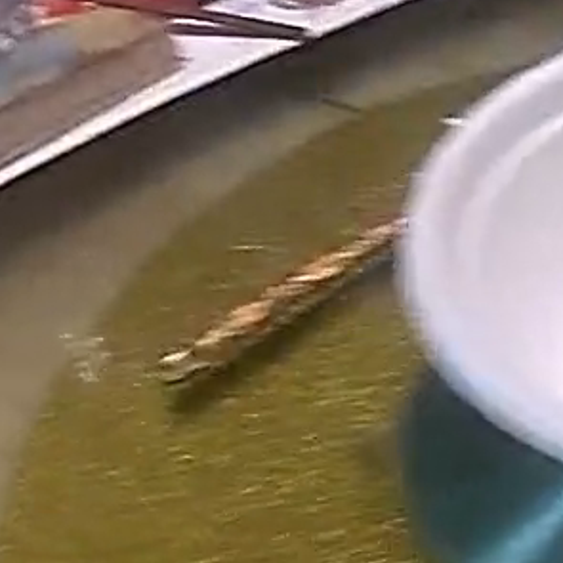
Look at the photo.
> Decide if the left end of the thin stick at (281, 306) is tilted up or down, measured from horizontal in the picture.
Down.
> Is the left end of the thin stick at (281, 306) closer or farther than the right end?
Closer.
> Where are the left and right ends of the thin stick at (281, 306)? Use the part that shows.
(164, 388) and (402, 228)
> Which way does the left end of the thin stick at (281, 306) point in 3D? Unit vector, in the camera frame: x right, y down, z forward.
x=-0.82, y=0.49, z=-0.28
